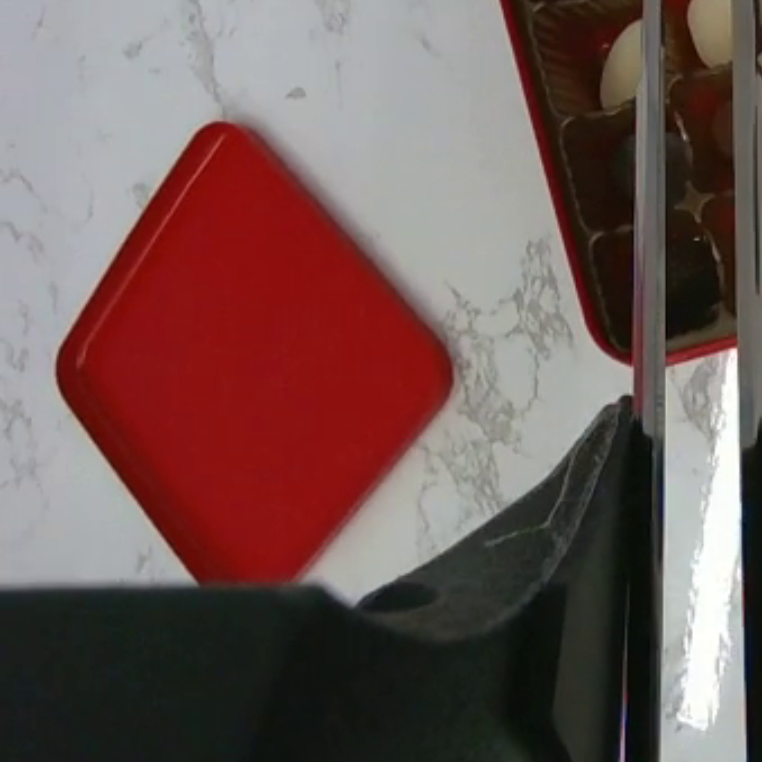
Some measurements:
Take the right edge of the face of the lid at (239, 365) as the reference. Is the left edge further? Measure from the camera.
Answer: yep
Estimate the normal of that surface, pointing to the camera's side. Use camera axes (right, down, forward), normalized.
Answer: [-0.65, 0.11, -0.76]
